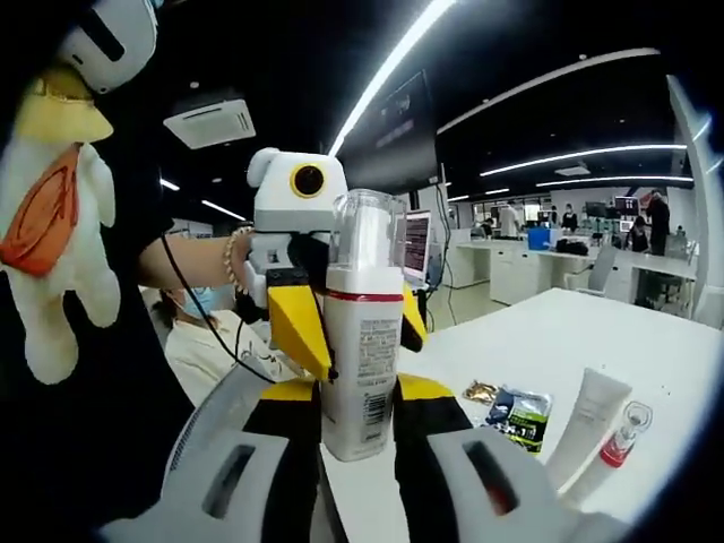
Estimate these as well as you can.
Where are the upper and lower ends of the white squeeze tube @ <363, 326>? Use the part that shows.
<368, 189> and <356, 461>

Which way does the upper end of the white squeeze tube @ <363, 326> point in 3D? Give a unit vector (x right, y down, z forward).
[0.04, -1.00, 0.05]

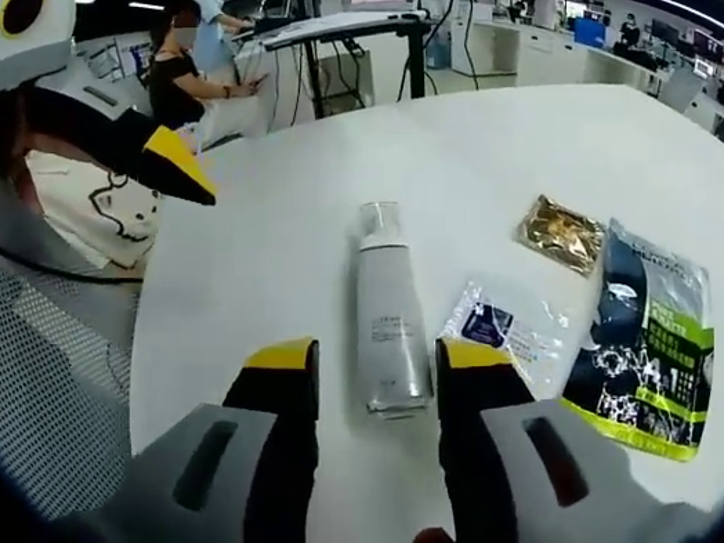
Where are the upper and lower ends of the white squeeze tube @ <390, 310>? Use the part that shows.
<379, 202> and <400, 417>

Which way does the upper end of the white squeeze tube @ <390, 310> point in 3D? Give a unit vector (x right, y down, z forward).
[-0.02, -0.78, 0.63]

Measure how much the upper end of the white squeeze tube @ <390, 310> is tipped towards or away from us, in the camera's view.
36° away.

